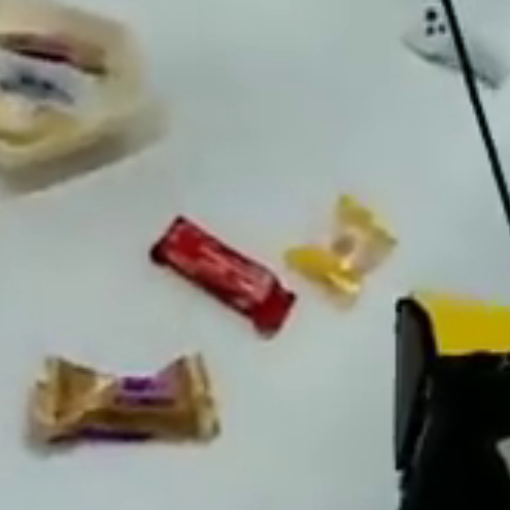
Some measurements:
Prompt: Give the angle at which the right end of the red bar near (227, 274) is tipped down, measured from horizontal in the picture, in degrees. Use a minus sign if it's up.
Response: 34

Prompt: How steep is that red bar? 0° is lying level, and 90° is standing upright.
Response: 3°

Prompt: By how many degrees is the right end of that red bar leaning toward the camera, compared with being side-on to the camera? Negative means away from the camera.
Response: 5

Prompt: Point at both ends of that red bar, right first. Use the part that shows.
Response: (289, 315) and (164, 232)

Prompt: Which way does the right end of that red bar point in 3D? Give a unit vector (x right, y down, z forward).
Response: x=0.83, y=0.55, z=-0.07

